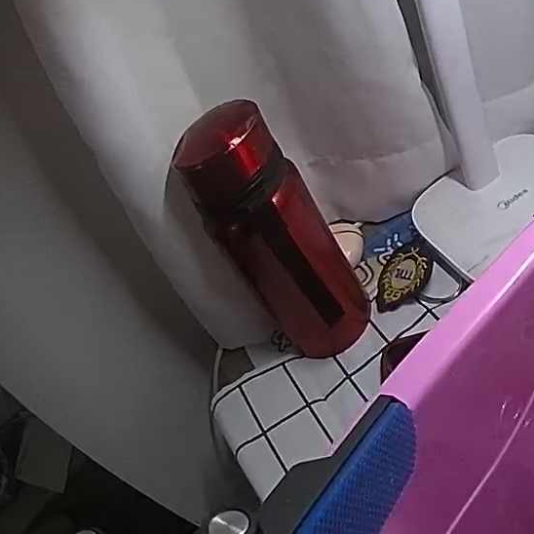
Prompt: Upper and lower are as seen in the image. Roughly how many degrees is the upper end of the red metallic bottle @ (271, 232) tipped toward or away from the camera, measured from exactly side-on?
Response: toward the camera by 31°

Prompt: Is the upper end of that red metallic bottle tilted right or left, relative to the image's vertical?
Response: left

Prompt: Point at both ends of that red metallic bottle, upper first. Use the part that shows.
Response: (205, 112) and (348, 347)

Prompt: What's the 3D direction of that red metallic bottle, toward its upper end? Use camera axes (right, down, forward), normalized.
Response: x=-0.50, y=-0.69, z=-0.52

